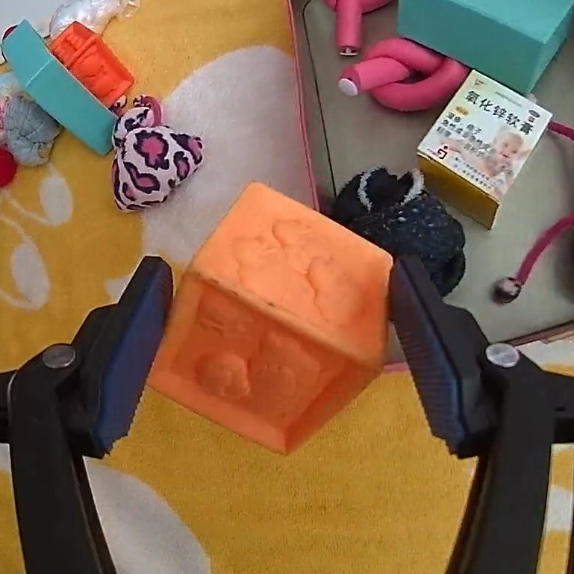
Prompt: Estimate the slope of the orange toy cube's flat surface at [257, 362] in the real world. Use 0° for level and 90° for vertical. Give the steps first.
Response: Normal (right, down, forward): (-0.22, 0.39, -0.89)
Up: (-0.31, -0.16, -0.94)
Result: 32 deg.

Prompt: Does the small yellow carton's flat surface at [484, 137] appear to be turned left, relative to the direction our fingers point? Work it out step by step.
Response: Normal (right, down, forward): (-0.33, -0.14, -0.93)
Fingers: (-0.02, -0.53, 0.85)
Result: Yep.

